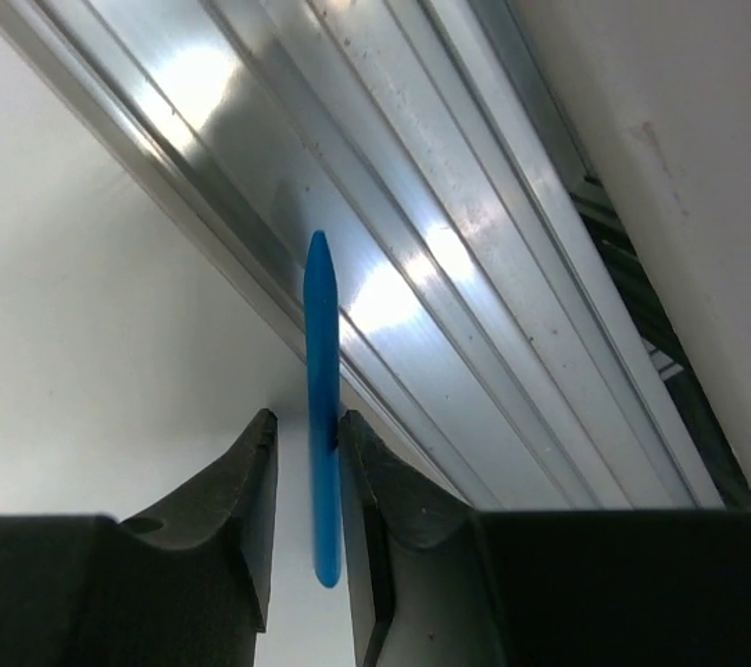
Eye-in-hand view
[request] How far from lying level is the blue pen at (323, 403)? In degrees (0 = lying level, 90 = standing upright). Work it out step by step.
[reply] Ends: upper (320, 231); lower (327, 587)
Axis, lower to upper (right, down, forward): [0.01, -0.94, -0.35]
Up: [0.19, 0.45, -0.88]
Result: 6 degrees
